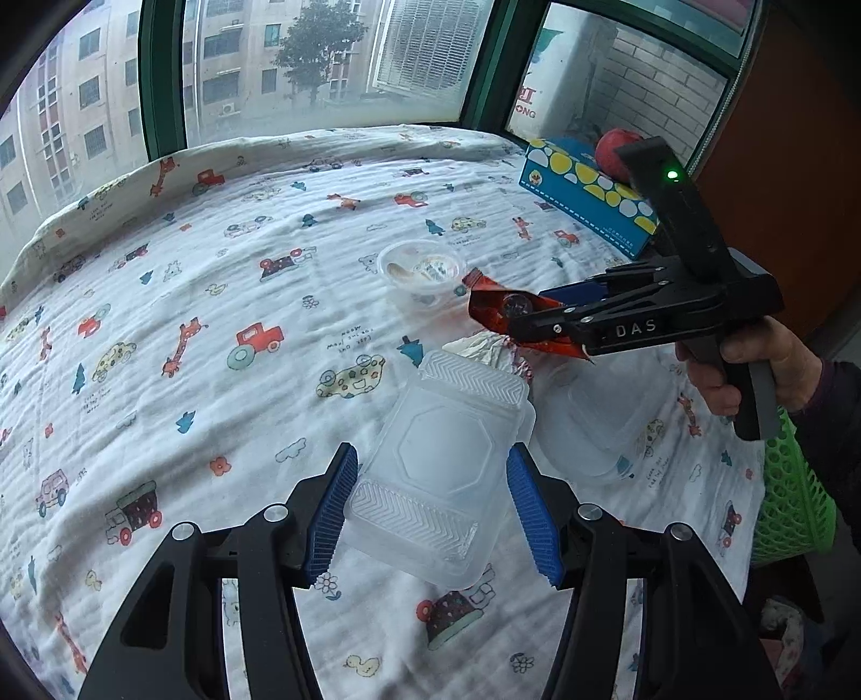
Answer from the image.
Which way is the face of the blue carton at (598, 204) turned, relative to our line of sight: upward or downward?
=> Downward.
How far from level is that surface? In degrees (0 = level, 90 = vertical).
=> 83 degrees.
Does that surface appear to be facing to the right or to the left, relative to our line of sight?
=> To the left.
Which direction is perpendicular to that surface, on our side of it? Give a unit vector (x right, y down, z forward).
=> (-0.71, 0.55, -0.43)
